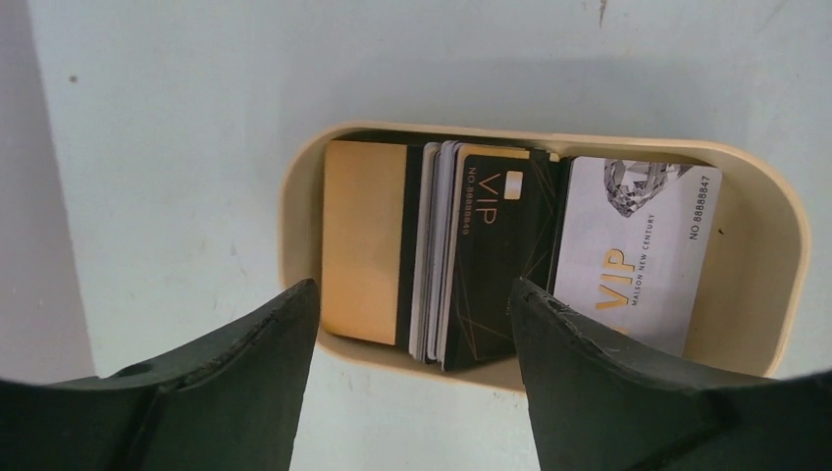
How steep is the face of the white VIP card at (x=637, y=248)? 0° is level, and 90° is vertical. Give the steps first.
Normal (right, down, forward): [-0.27, 0.18, -0.95]
Up: [-0.27, 0.18, -0.94]
Result: 0 deg
